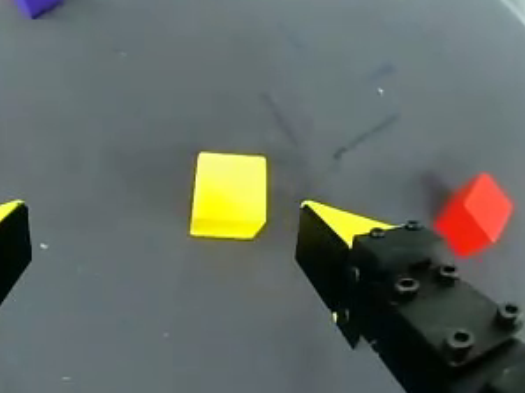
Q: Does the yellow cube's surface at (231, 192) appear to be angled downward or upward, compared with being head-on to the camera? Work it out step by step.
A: Normal (right, down, forward): (0.19, -0.34, -0.92)
Result: Up.
